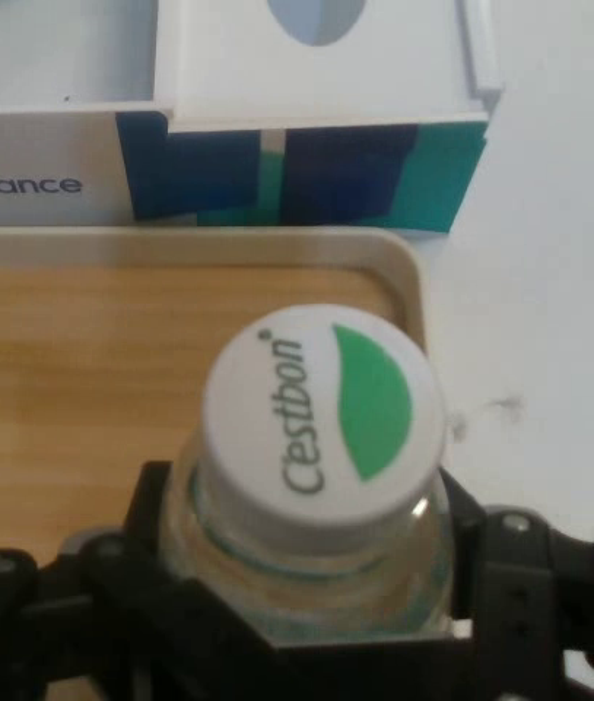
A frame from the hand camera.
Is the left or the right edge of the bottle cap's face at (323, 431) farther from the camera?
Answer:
Right
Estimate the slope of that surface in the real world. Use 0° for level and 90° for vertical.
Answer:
12°
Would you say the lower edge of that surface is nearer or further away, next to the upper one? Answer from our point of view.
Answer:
Nearer
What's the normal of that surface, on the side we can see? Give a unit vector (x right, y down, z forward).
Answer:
x=0.13, y=-0.60, z=-0.79
